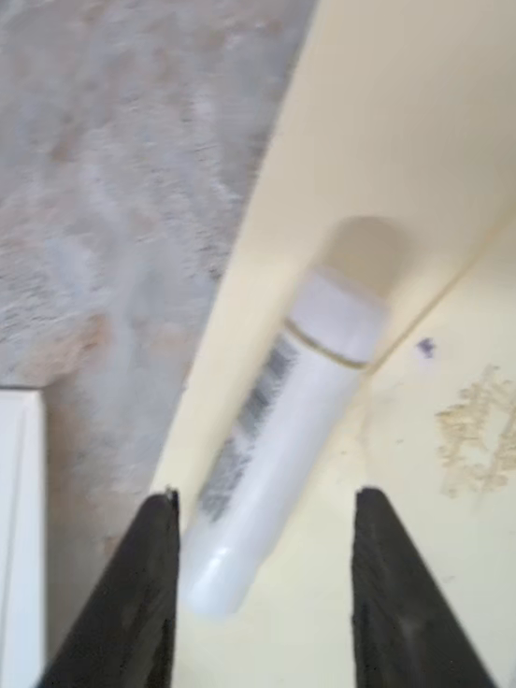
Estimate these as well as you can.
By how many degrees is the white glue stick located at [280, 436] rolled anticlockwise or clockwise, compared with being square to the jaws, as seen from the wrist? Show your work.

Ends: upper [357, 288]; lower [190, 609]
Axis, lower to upper (right, down, forward): x=0.46, y=-0.83, z=-0.33
Fingers: x=-0.02, y=-0.66, z=0.75
Result: Clockwise by 29 deg

